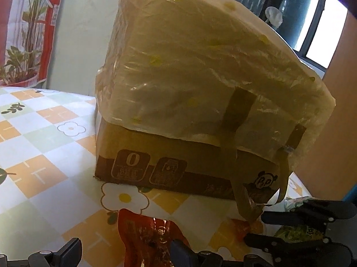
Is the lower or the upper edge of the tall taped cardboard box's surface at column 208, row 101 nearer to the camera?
The upper edge

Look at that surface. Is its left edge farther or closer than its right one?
Closer

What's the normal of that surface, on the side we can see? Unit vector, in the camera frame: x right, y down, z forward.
x=0.25, y=0.54, z=-0.80

